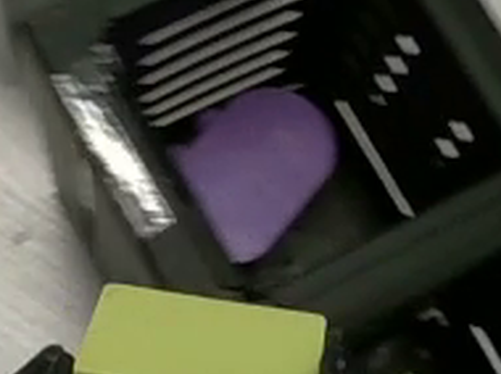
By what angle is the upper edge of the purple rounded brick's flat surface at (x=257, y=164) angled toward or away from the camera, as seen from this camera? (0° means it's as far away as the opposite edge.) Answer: Away by 22 deg.
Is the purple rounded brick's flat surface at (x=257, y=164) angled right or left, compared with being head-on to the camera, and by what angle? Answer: Right by 8 deg.
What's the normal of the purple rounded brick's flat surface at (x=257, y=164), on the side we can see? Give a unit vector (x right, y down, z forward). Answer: (0.12, -0.36, -0.93)
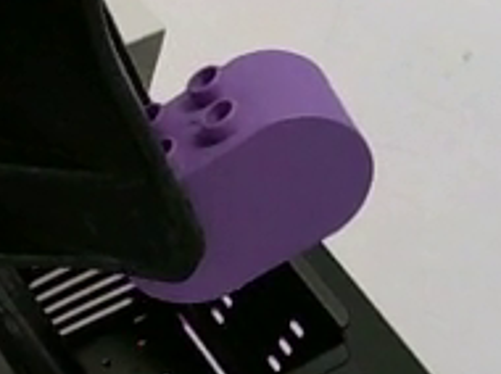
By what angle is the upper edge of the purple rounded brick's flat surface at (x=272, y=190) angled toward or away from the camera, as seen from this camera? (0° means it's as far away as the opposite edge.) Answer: Toward by 37 deg.
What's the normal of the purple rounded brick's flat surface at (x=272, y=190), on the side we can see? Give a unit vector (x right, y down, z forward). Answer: (0.19, 0.58, -0.79)
